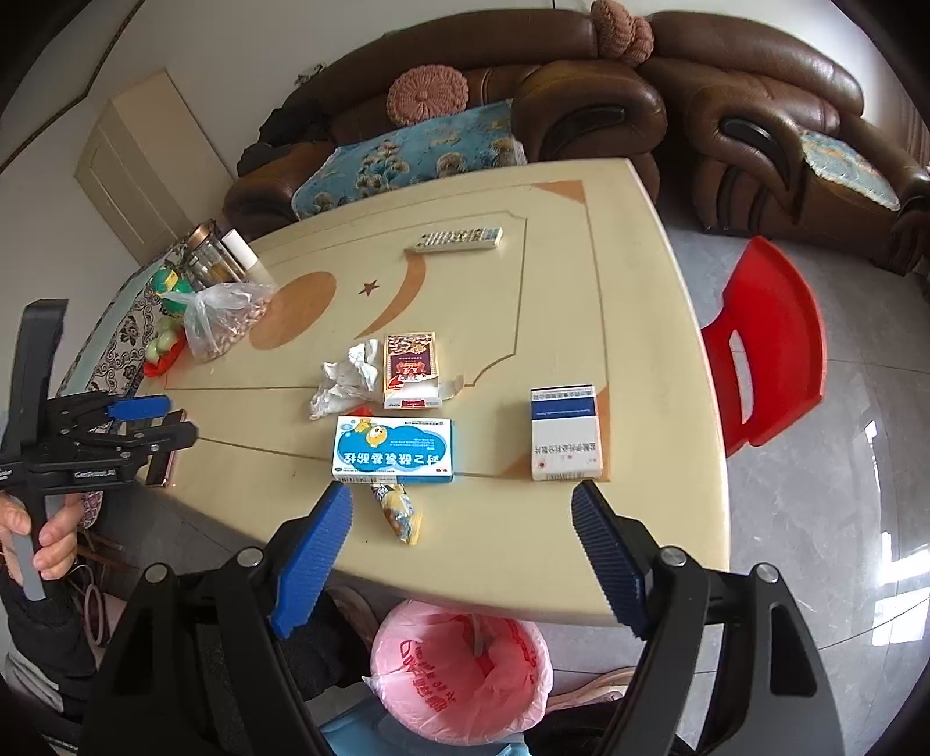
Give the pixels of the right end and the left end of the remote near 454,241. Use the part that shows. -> 503,237 and 405,247
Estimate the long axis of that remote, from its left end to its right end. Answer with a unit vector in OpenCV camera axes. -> [0.93, 0.05, -0.36]
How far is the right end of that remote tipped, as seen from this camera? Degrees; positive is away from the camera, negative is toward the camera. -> -23
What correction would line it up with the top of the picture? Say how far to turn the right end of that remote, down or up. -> turn it down by 6°
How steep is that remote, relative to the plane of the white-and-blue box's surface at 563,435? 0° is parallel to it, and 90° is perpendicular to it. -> 0°
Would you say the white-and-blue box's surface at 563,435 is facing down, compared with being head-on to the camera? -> no
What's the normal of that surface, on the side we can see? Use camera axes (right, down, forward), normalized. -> [-0.27, -0.55, -0.79]
